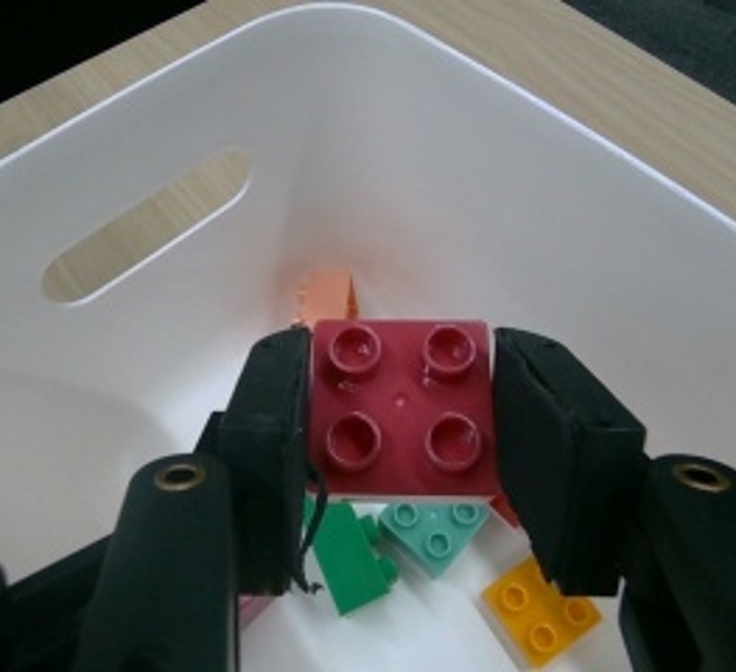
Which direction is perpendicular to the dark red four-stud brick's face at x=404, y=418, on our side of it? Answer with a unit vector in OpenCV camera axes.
(-0.03, -0.34, -0.94)

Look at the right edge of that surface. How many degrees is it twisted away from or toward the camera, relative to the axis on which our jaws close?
toward by 4 degrees

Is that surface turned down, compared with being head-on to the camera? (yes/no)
no

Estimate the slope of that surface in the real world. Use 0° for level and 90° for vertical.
9 degrees

